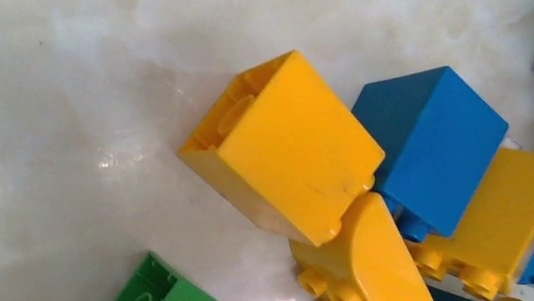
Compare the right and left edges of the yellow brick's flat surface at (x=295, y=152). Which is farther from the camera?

The right edge

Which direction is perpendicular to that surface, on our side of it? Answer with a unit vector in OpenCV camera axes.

[0.48, -0.01, -0.88]

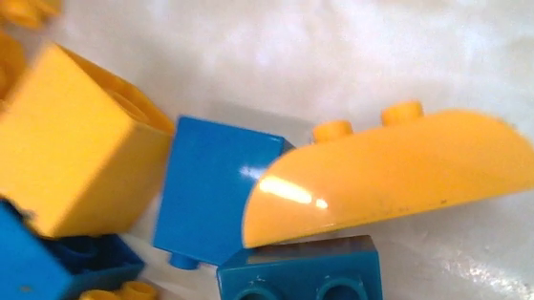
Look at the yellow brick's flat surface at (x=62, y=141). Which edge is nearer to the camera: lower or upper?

The lower edge

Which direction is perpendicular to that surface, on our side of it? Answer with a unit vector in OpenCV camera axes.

[-0.28, -0.17, -0.95]

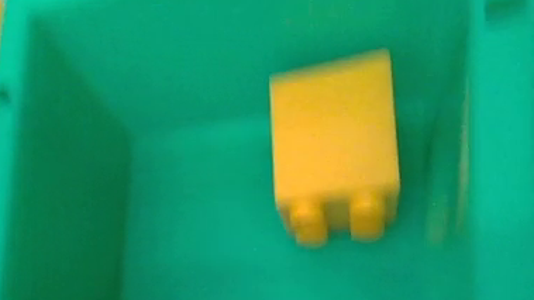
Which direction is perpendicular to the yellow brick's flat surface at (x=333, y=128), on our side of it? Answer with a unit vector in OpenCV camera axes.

[-0.16, -0.39, -0.91]

